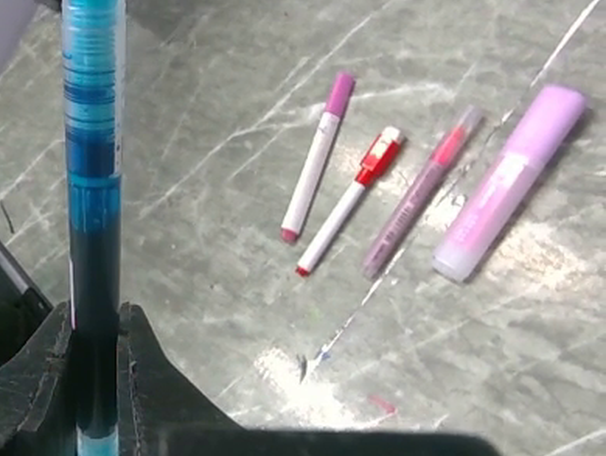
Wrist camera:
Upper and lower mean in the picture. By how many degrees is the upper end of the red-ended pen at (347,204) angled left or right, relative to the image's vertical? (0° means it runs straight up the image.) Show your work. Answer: Ends: upper (398,129); lower (299,274)
Result: 34 degrees right
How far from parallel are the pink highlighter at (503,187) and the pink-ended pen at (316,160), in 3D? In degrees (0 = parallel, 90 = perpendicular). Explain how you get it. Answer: Ends: upper (570,89); lower (443,275)
Axis, lower to upper (right, down, forward): [0.51, -0.86, -0.05]
Other ends: upper (347,73); lower (285,241)
Other axis, lower to upper: [0.33, -0.93, 0.14]
Result: 16 degrees
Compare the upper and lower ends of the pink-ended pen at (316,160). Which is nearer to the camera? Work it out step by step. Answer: Ends: upper (347,73); lower (285,241)
Axis, lower to upper (right, down, forward): [0.33, -0.93, 0.14]
Result: Lower
